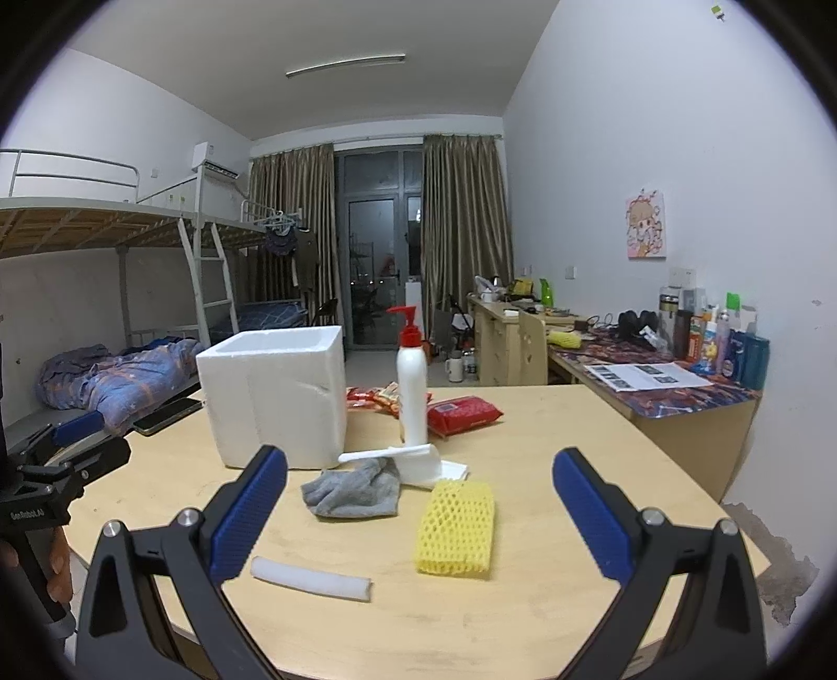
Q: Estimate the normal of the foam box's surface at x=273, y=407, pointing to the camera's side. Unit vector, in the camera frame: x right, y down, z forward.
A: (0.16, 0.20, -0.97)
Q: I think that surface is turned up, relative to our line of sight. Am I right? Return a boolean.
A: False
